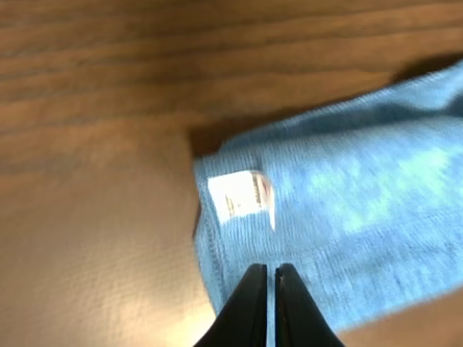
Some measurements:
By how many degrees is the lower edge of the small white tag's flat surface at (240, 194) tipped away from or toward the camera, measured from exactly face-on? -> Away by 25°
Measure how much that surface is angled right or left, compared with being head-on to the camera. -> Right by 8°
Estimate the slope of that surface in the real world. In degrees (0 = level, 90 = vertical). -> 15°
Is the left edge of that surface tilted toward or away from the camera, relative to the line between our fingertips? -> Toward
